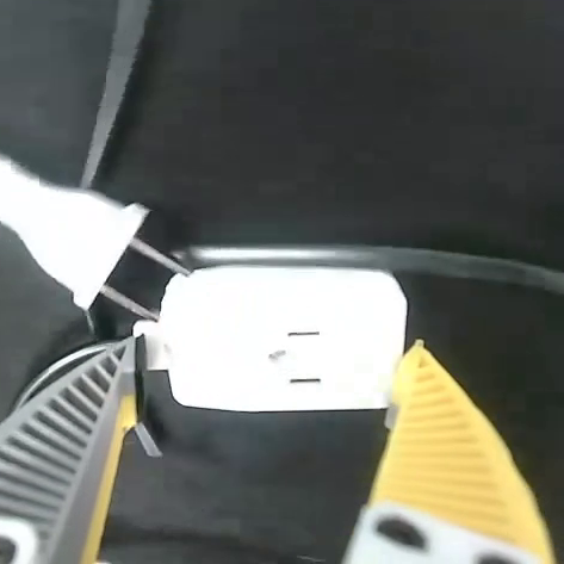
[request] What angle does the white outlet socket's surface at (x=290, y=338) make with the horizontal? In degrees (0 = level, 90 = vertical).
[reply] 3 degrees
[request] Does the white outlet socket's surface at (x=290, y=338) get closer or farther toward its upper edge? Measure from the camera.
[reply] closer
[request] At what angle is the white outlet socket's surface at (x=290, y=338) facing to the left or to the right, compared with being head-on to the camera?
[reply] right by 8 degrees
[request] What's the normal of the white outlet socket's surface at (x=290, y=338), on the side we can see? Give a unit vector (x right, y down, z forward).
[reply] x=0.11, y=0.28, z=-0.95
